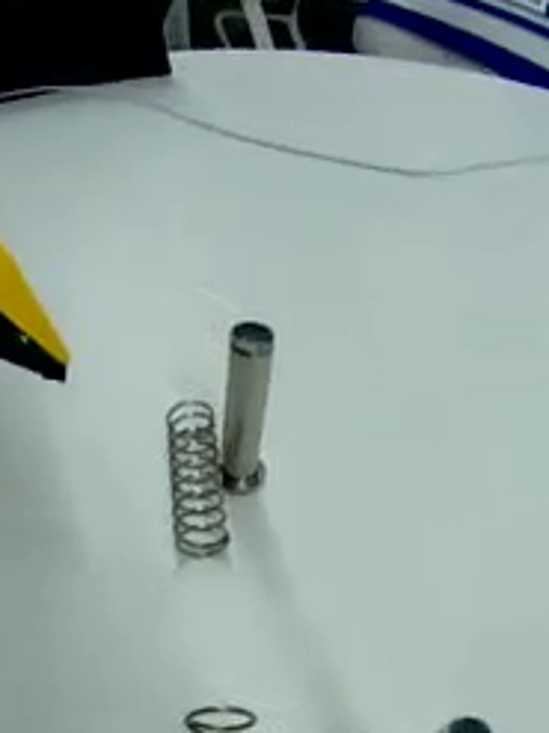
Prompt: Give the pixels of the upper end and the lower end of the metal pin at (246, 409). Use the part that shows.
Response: (253, 324) and (238, 494)

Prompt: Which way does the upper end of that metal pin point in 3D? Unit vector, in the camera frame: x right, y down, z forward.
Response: [0.10, -0.75, -0.66]

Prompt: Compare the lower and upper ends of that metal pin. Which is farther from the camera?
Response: The lower end

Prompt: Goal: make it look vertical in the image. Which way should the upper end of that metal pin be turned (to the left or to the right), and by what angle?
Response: Turn it 5° to the left

